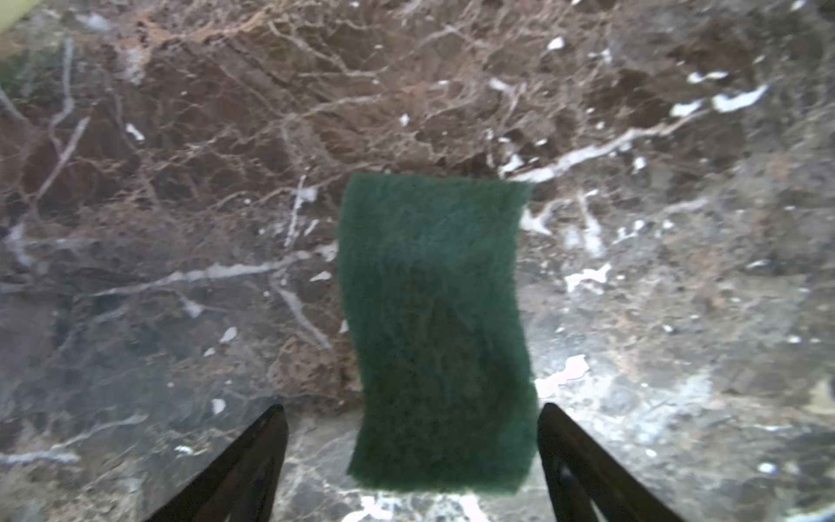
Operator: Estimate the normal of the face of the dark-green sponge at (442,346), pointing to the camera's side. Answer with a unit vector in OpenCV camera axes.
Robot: (0.01, 0.05, -1.00)
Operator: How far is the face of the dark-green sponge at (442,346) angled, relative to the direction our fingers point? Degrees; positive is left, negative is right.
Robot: 2
